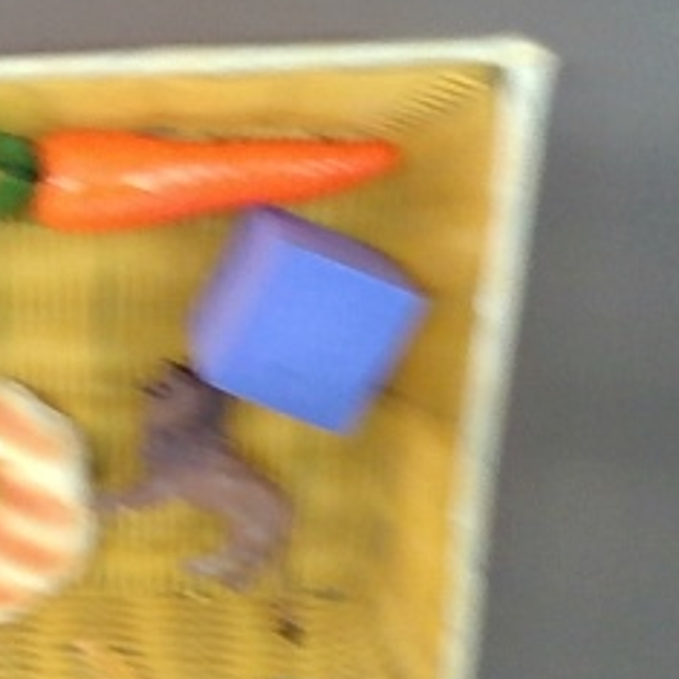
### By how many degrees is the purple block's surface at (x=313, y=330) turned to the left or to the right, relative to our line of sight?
9° to the right

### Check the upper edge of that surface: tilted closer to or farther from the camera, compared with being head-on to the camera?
closer to the camera

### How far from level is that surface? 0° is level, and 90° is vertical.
3°

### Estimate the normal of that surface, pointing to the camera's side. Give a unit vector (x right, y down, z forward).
x=0.17, y=0.28, z=-0.95

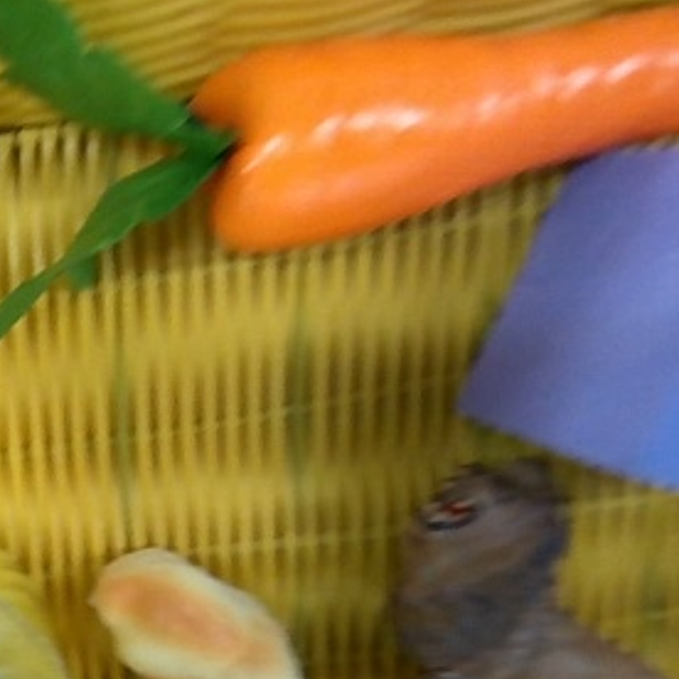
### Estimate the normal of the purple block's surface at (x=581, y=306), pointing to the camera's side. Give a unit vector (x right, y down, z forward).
x=-0.84, y=-0.30, z=-0.44

